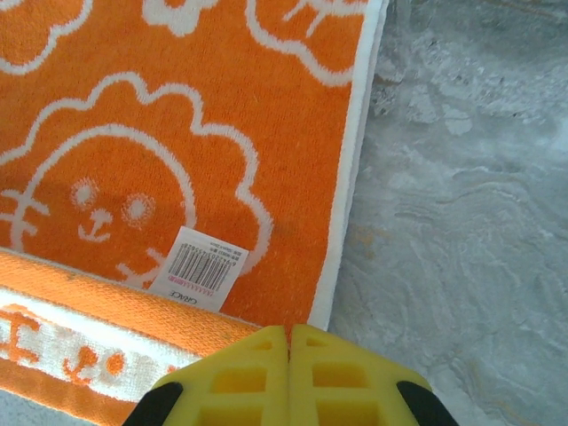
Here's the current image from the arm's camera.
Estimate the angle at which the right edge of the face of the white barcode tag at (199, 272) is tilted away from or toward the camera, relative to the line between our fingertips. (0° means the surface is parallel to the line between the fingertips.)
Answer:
toward the camera by 9 degrees
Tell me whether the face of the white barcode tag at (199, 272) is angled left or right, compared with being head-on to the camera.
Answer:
left
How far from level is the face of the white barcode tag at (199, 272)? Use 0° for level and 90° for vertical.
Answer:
1 degree
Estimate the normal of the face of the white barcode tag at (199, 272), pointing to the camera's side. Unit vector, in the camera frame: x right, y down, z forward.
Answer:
(-0.16, -0.17, -0.97)
